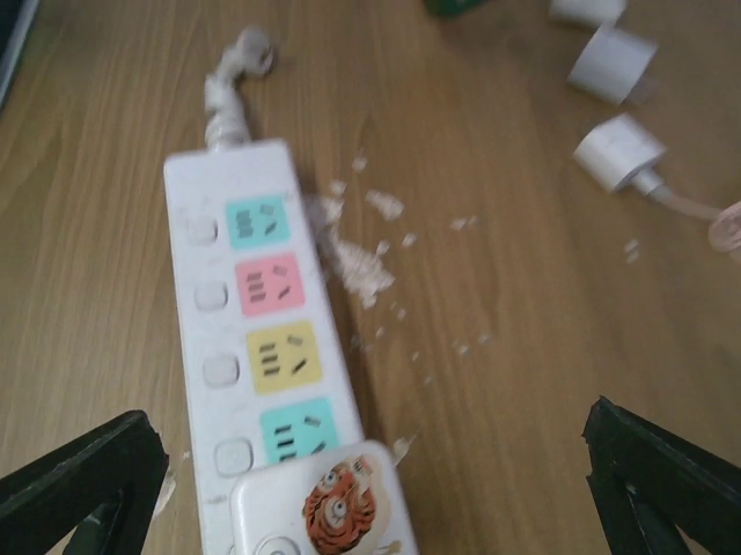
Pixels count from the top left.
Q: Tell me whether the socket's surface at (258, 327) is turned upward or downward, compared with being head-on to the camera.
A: up
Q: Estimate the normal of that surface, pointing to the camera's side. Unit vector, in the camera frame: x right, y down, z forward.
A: x=0.08, y=-0.45, z=-0.89
